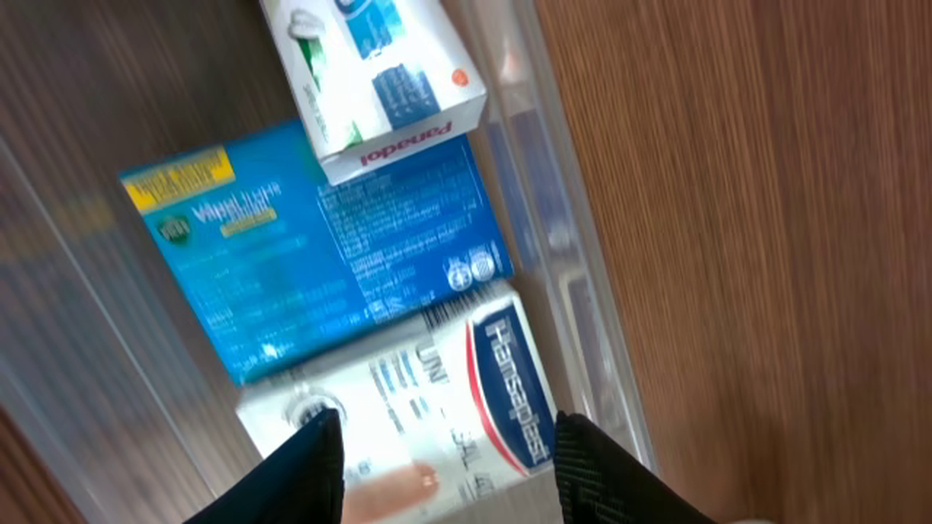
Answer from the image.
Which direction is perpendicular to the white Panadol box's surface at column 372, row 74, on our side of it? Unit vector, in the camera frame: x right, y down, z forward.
x=0.12, y=0.13, z=-0.98
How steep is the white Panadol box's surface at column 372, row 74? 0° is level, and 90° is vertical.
6°
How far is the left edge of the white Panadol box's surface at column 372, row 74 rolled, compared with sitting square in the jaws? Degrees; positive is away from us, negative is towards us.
-7
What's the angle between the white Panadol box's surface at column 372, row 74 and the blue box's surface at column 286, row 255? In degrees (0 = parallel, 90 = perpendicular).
5°
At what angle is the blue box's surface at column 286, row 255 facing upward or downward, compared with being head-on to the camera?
11° down
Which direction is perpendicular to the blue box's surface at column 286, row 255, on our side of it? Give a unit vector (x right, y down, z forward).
x=0.17, y=0.20, z=-0.96
